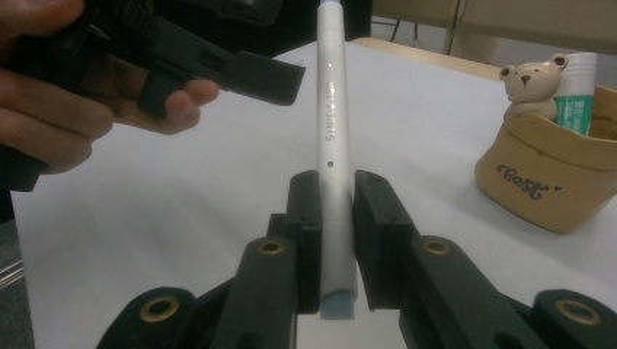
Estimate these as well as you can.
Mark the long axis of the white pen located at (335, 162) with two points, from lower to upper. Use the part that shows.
(341, 319) and (328, 0)
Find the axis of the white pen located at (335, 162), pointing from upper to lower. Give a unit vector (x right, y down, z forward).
x=0.00, y=0.88, z=-0.47
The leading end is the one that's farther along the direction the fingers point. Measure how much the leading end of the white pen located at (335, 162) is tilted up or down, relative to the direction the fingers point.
up by 44 deg
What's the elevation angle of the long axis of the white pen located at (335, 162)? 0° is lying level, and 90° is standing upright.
22 deg
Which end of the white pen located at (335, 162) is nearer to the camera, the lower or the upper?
the lower end
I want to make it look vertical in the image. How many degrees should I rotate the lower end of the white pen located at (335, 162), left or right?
turn it left by 2 deg
